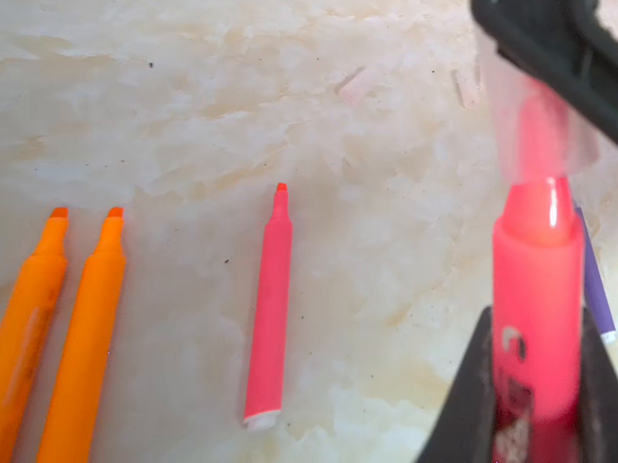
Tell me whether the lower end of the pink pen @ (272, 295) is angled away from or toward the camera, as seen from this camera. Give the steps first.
Ends: lower (261, 429); upper (282, 183)
Axis, upper to lower (right, down, forward): x=0.02, y=0.93, z=-0.37
Result: toward
